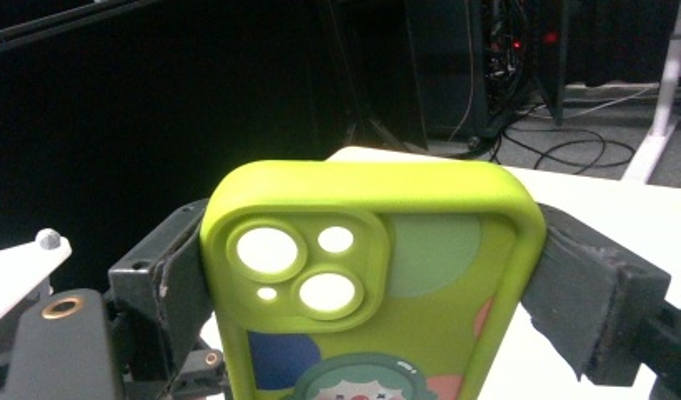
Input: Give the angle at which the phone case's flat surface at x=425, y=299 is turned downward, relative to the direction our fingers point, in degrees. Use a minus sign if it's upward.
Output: 9
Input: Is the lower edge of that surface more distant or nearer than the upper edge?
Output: More distant.
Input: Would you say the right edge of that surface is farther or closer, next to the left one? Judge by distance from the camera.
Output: Farther.
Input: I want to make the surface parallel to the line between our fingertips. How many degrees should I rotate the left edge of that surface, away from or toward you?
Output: Turn it away from me by 3°.
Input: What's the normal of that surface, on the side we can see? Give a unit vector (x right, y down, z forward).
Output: [0.08, 0.45, -0.89]
